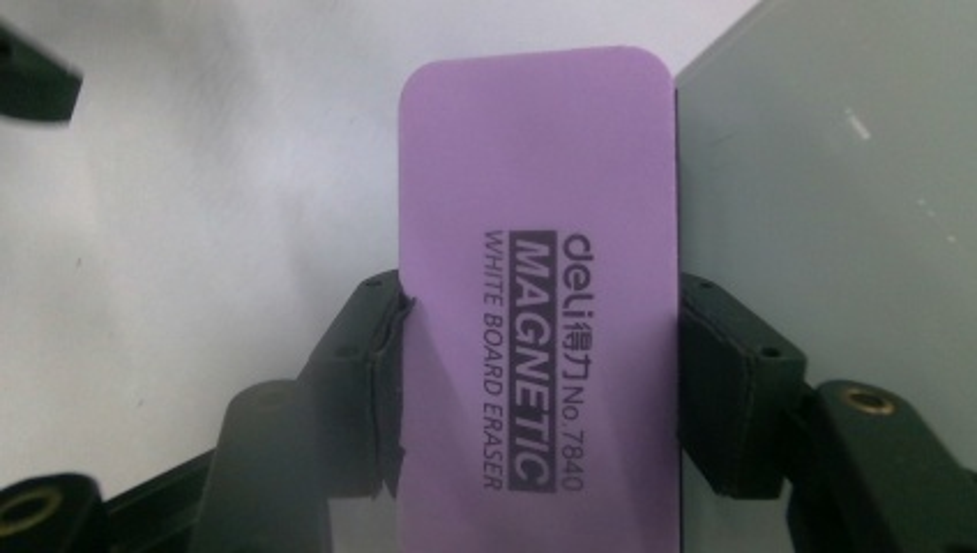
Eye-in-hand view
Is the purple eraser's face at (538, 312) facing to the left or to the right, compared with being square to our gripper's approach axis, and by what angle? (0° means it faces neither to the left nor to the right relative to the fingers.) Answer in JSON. {"direction": "left", "degrees": 10}
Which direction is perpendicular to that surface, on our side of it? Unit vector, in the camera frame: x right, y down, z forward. x=-0.16, y=-0.03, z=-0.99
